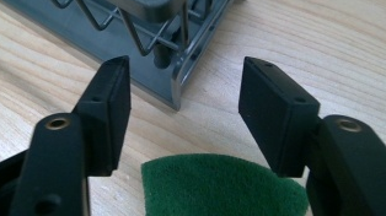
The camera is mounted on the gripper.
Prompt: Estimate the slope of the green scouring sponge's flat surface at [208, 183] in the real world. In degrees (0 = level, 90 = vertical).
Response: 2 degrees

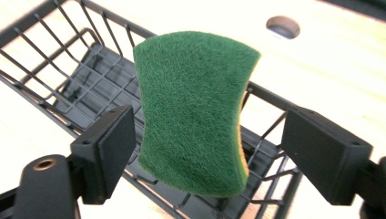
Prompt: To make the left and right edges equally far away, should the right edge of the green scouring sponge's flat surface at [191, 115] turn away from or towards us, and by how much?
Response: turn it away from us by 20 degrees

